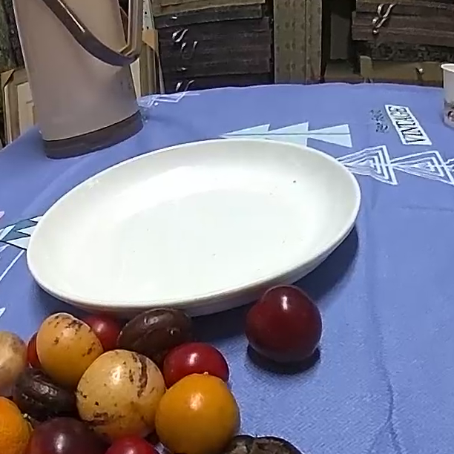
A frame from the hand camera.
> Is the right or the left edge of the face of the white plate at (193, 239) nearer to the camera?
The right edge.
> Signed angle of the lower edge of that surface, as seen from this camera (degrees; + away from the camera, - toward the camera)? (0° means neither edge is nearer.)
-59
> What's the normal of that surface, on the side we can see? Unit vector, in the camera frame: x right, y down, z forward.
(-0.13, -0.86, -0.50)
